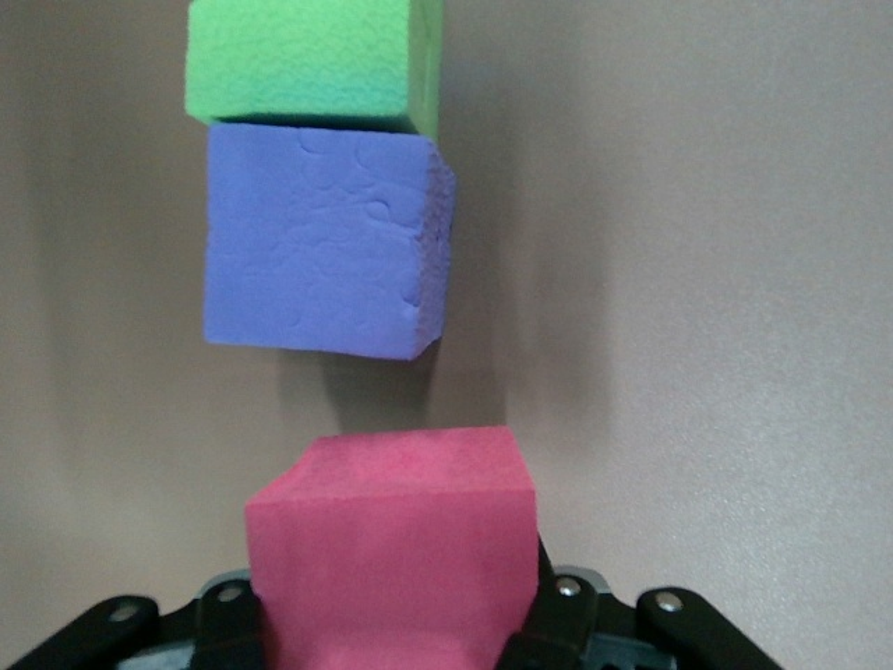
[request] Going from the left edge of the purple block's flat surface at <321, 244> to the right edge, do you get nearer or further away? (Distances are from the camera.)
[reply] nearer
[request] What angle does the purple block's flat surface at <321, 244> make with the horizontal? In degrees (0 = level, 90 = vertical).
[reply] 6 deg
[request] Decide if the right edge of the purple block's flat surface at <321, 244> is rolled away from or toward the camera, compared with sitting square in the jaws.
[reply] toward the camera
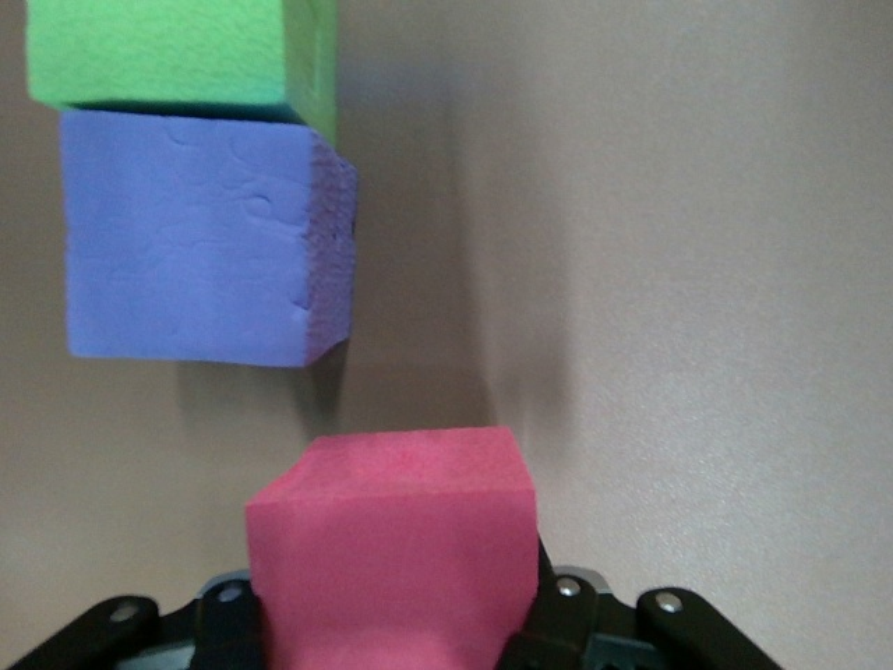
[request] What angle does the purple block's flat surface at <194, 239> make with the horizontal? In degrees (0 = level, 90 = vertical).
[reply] 7 deg
